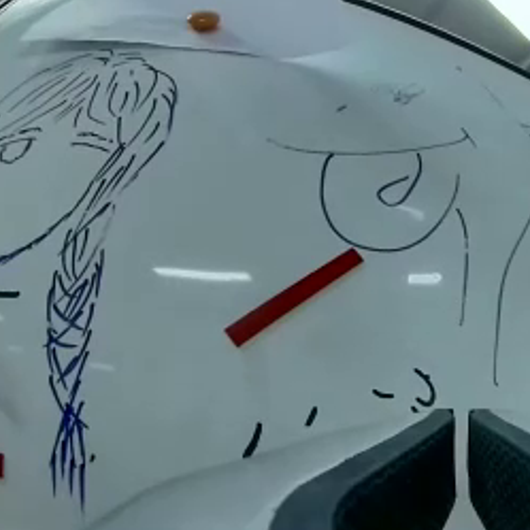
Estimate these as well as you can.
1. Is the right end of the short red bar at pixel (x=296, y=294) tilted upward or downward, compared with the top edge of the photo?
Up.
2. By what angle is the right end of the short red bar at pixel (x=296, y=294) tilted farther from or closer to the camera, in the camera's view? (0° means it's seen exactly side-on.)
16° farther.
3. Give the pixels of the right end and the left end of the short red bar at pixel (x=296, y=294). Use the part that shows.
(x=359, y=252) and (x=230, y=338)
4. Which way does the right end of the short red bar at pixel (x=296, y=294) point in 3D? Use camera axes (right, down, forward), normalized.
[0.84, -0.49, 0.24]
